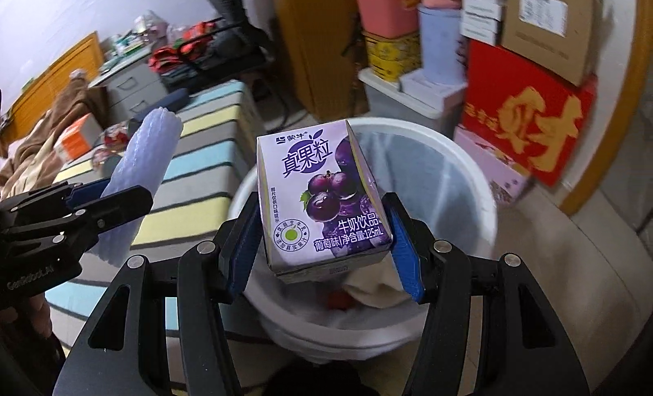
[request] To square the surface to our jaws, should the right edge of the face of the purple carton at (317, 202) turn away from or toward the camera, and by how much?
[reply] turn it 4 degrees away from the camera
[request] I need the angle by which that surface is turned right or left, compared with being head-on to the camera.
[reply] 5 degrees left
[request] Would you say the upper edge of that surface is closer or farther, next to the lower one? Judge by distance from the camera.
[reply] farther
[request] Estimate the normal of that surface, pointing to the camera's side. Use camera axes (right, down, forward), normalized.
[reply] (-0.04, -0.43, -0.90)
